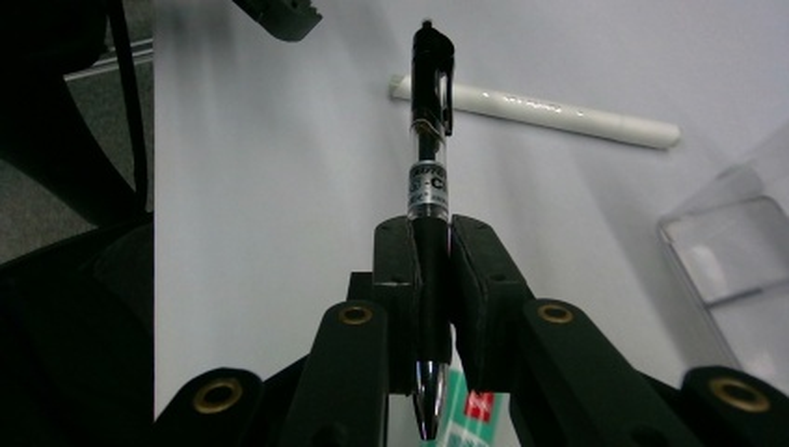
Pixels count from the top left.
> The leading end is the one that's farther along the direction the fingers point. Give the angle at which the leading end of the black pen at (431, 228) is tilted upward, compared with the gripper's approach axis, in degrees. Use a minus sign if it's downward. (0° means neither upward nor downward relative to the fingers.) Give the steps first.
Ends: upper (428, 21); lower (433, 439)
Axis, lower to upper (right, down, forward): x=0.03, y=-0.89, z=0.45
Fingers: x=-0.01, y=-0.31, z=0.95
Result: 45
